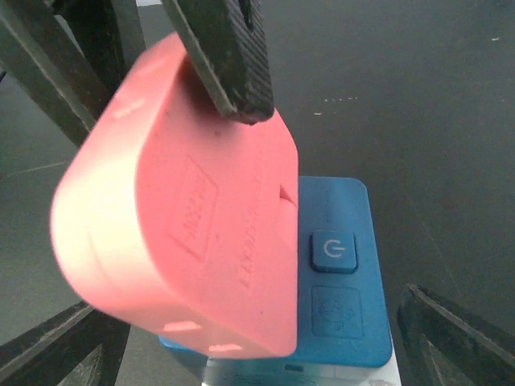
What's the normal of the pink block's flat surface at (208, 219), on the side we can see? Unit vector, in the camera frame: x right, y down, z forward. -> [0.86, -0.22, -0.46]
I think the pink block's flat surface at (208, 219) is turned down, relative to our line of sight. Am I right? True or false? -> False.
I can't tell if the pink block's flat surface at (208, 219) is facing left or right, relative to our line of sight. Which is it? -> Right.
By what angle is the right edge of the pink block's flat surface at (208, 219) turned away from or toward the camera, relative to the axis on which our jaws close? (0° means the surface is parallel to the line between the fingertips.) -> Away by 60 degrees.
